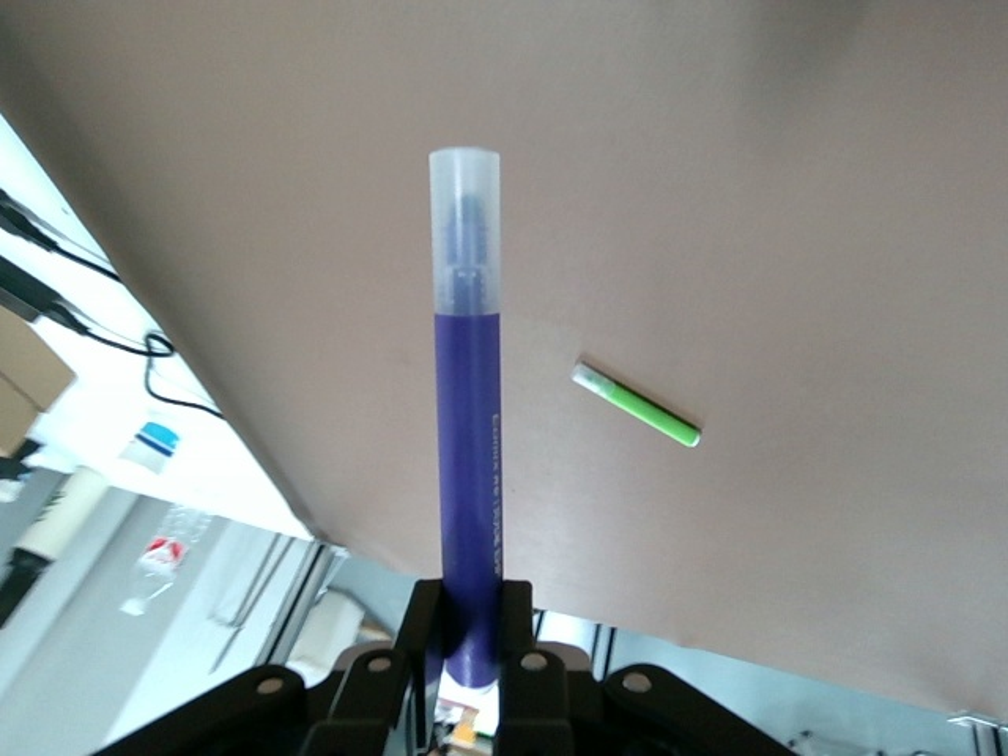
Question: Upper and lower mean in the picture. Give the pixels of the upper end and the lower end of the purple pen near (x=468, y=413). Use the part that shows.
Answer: (x=464, y=148) and (x=474, y=687)

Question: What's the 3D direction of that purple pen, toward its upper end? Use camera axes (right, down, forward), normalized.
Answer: x=-0.01, y=-0.98, z=-0.18

